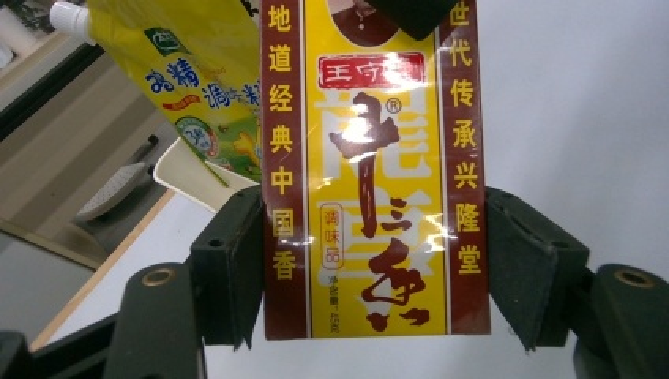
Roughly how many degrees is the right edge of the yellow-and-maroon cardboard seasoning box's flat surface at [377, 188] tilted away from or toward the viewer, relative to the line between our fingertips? 0 degrees.
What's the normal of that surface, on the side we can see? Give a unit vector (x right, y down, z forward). x=0.00, y=-0.03, z=-1.00
